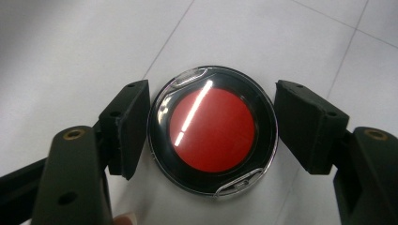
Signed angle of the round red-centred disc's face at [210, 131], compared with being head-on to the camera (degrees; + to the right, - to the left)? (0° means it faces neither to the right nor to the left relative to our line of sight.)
4
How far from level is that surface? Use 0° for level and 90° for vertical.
1 degree.
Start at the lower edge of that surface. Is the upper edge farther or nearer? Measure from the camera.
Farther.
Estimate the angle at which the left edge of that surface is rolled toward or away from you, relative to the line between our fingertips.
Toward by 1 degree.
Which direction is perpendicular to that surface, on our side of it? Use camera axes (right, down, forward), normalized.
[0.02, -0.23, -0.97]
